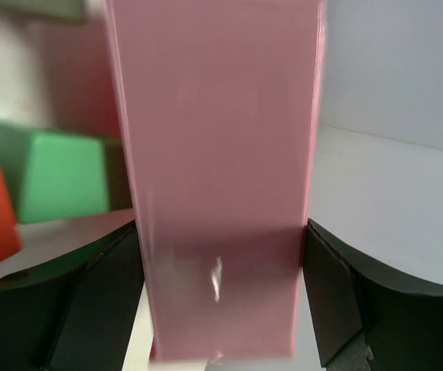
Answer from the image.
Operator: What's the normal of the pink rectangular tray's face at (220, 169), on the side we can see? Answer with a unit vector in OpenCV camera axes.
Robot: [0.04, 0.34, -0.94]
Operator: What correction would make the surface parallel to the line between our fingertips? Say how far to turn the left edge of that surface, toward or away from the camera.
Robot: Turn it 6 deg away from the camera
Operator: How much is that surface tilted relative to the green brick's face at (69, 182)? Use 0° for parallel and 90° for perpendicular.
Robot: 58 deg
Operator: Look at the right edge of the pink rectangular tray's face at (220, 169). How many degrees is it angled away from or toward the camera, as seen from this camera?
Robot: 2 deg away from the camera
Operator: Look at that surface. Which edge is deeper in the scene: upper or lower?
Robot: The lower edge
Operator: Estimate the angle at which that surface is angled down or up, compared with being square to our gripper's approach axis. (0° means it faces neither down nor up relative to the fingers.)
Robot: 30 deg up
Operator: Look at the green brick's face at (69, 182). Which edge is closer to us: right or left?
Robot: The left edge
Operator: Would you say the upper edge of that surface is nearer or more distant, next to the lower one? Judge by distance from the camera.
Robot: Nearer
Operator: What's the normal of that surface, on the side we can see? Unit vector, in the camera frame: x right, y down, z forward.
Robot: [0.86, 0.28, -0.43]
